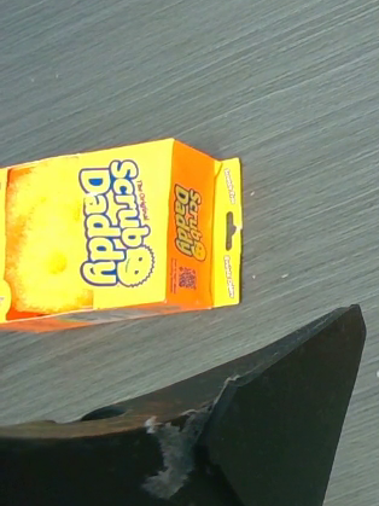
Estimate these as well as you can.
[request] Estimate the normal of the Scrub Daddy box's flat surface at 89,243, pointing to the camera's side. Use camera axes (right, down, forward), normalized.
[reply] [-0.63, -0.20, -0.75]
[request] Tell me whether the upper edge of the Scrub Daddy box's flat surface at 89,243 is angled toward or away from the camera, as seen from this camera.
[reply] away
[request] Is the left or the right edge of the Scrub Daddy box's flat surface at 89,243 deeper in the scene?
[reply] left
